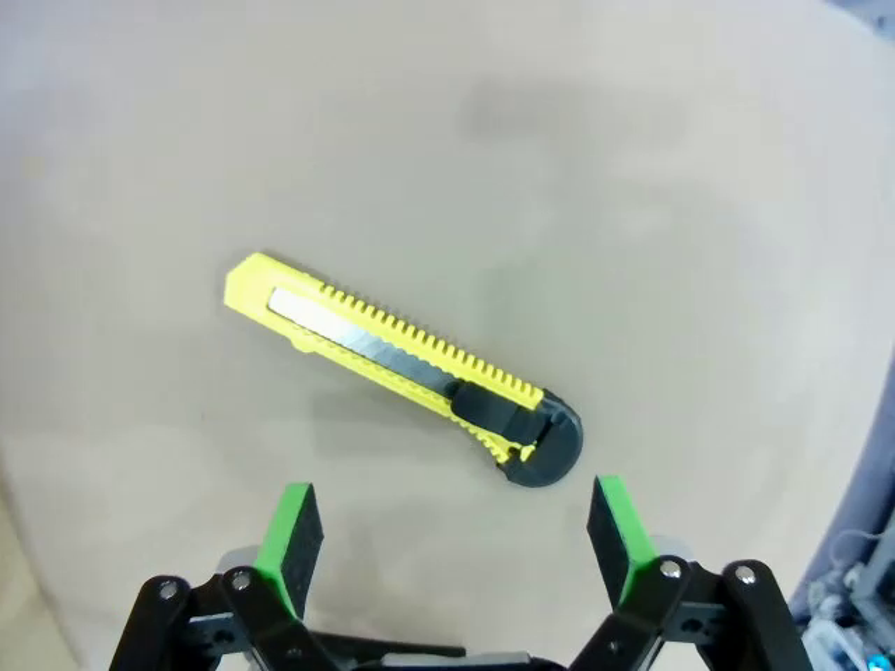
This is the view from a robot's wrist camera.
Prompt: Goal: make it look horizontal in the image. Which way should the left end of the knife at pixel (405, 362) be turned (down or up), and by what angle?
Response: Turn it down by 28 degrees

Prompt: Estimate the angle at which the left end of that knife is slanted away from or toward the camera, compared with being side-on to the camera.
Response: Toward by 4 degrees

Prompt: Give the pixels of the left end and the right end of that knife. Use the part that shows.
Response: (231, 267) and (581, 453)

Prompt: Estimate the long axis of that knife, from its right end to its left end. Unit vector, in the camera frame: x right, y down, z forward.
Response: [-0.87, -0.47, -0.11]

